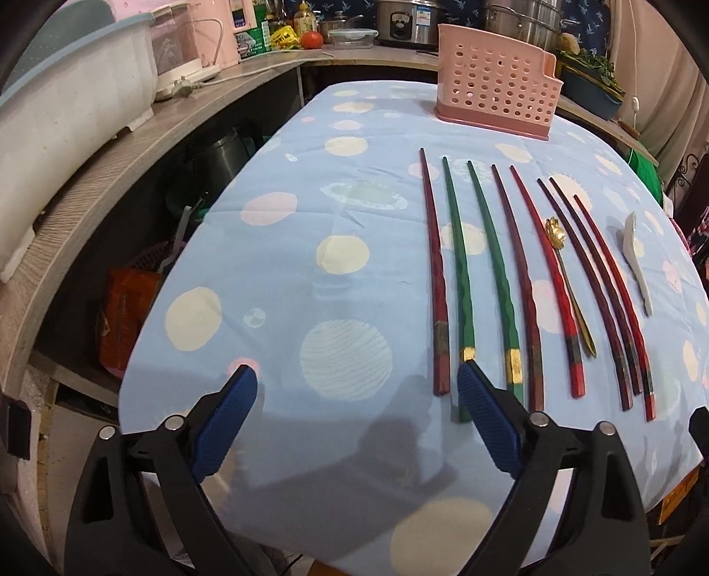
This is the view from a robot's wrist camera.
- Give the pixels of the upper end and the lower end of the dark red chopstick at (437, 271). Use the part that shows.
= (421, 148) and (441, 396)
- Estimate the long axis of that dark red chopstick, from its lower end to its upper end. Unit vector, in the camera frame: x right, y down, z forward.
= (0.11, -0.83, 0.55)
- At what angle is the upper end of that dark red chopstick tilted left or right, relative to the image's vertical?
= 5 deg left
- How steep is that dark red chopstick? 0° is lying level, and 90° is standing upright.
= 0 deg
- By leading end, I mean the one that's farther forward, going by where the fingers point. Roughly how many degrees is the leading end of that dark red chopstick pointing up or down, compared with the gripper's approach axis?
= 41 deg up
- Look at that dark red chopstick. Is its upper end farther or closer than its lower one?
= farther
